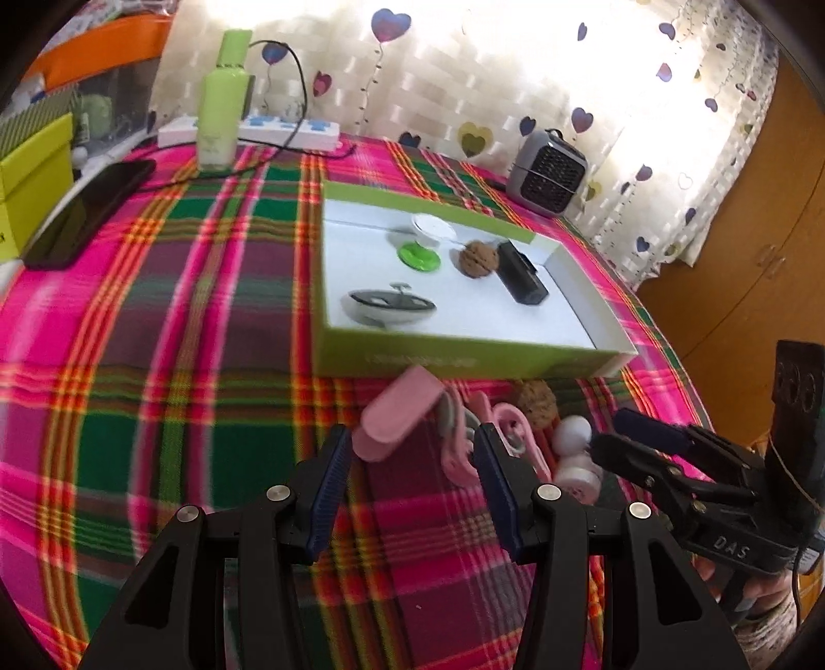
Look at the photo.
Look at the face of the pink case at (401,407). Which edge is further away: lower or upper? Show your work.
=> Normal (right, down, forward): x=0.29, y=-0.64, z=-0.71
Result: the upper edge
